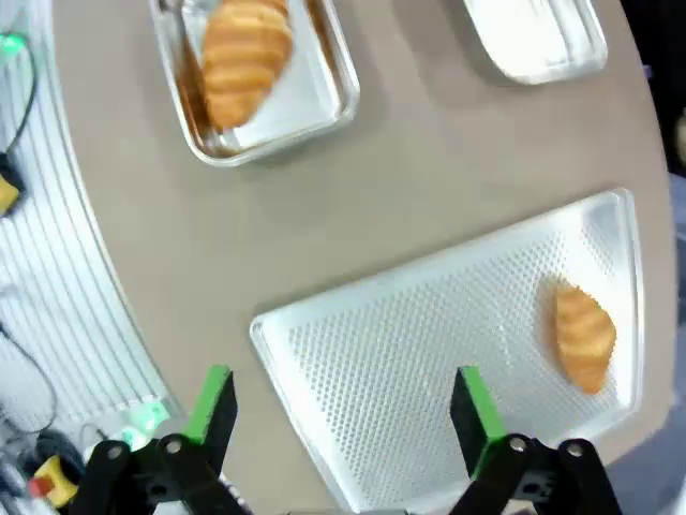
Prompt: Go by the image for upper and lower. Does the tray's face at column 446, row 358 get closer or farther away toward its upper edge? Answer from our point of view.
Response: Closer

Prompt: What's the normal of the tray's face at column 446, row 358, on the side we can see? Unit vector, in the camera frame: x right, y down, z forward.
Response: (0.04, 0.20, -0.98)

